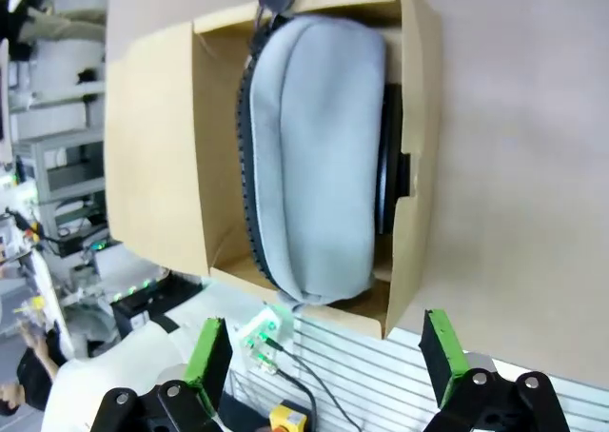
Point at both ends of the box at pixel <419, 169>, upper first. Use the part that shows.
<424, 0> and <396, 337>

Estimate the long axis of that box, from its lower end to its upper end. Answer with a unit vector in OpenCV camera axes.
(0.00, -0.95, -0.31)

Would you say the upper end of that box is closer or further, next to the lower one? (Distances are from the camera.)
Closer

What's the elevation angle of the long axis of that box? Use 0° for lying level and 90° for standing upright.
0°

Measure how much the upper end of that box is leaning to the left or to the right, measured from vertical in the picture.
5° right

